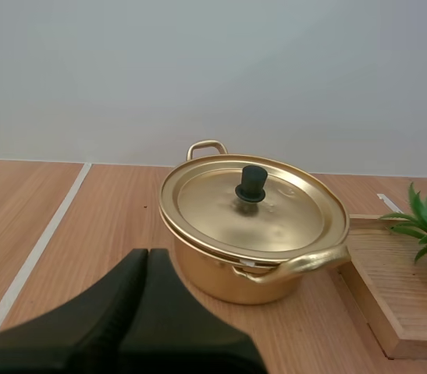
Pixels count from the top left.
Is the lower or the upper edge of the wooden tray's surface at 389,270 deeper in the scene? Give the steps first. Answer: Normal (right, down, forward): [0.09, -0.85, -0.51]
Result: Upper
